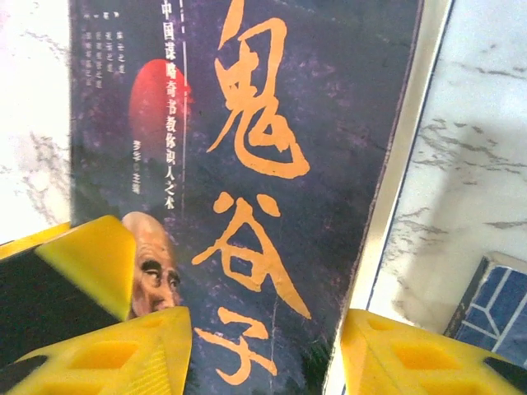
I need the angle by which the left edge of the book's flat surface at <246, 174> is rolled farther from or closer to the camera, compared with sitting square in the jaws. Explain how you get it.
Normal (right, down, forward): [-0.50, 0.16, -0.85]
Line between the fingertips: [1.00, 0.00, -0.01]
Result: 29 degrees farther from the camera
